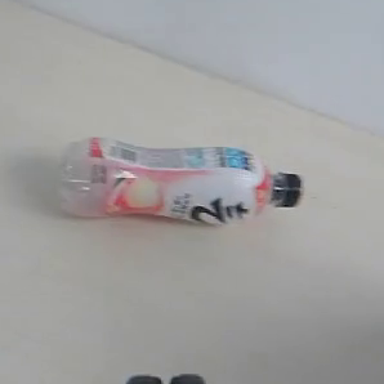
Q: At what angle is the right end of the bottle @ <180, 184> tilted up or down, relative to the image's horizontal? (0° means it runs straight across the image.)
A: down by 3°
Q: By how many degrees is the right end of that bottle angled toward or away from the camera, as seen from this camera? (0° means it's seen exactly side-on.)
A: away by 11°
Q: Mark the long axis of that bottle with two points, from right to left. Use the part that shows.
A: <301, 189> and <61, 178>
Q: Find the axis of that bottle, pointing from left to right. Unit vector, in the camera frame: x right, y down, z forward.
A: [0.98, 0.05, 0.21]
